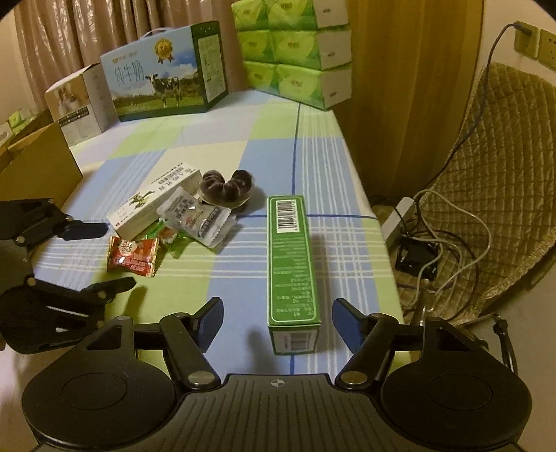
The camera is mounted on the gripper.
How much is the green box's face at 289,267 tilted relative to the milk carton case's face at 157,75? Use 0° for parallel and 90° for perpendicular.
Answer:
89 degrees
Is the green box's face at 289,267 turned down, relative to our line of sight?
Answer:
No
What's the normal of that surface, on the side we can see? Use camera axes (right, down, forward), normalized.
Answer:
[-0.07, -0.71, -0.70]
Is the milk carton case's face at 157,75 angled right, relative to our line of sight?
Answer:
No
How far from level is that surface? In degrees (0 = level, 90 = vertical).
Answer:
89 degrees
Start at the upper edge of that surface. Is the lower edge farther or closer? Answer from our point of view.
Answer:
Farther
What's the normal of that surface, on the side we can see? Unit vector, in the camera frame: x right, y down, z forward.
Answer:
[-0.23, 0.71, -0.67]
